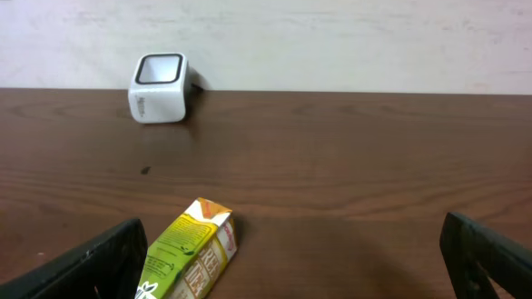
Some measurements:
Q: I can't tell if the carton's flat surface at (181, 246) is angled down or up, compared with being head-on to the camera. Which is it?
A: up
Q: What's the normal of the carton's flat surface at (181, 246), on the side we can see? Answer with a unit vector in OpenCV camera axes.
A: x=0.03, y=-0.84, z=-0.54
